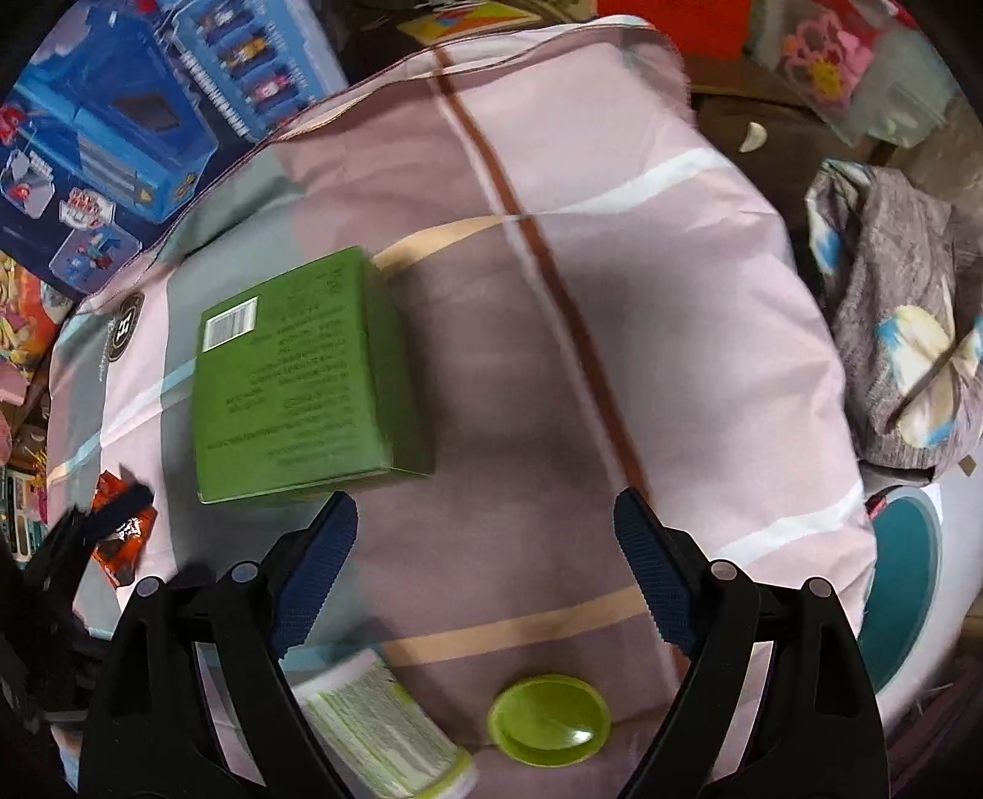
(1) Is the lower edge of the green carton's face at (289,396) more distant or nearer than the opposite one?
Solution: Nearer.
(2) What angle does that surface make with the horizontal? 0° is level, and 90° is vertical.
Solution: 3 degrees.
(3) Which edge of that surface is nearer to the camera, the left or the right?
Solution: The right edge.
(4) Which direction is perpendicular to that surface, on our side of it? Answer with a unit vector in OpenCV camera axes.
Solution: (-0.09, -0.21, -0.97)
